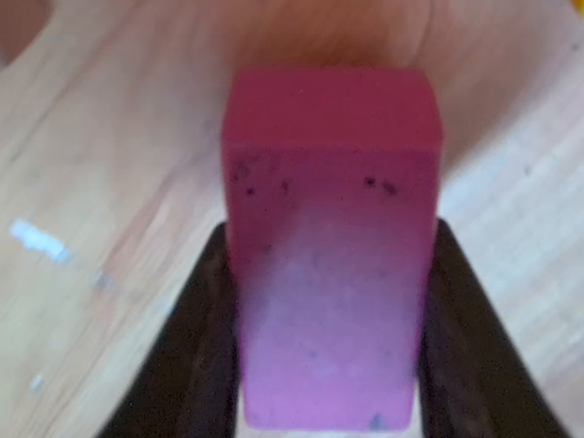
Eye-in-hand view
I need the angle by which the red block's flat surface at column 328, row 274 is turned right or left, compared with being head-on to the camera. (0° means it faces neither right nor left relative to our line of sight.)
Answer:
2° left
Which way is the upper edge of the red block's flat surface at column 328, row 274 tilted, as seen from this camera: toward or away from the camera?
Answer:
toward
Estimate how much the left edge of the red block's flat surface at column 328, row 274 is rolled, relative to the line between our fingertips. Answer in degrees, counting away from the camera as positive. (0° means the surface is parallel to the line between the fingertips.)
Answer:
0
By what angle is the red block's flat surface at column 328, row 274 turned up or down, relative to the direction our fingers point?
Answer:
6° up
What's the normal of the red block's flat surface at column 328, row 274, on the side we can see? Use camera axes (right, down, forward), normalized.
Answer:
x=-0.07, y=0.72, z=-0.69
